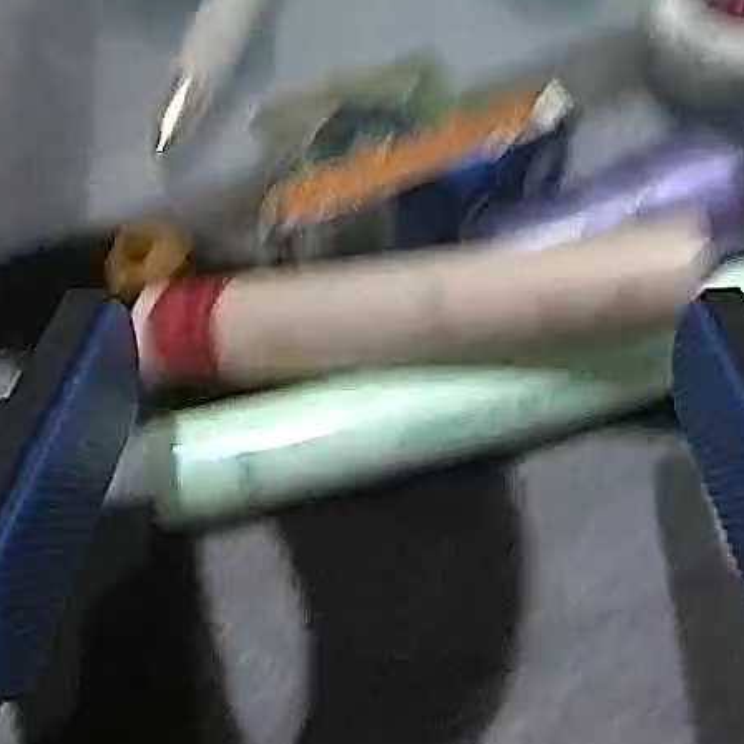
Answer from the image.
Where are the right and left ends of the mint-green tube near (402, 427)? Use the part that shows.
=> (678, 359) and (123, 475)
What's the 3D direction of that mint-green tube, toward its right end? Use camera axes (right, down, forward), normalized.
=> [0.98, -0.20, 0.06]
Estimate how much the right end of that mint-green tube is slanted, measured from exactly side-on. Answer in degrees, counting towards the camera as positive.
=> -5
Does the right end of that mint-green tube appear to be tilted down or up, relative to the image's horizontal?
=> up
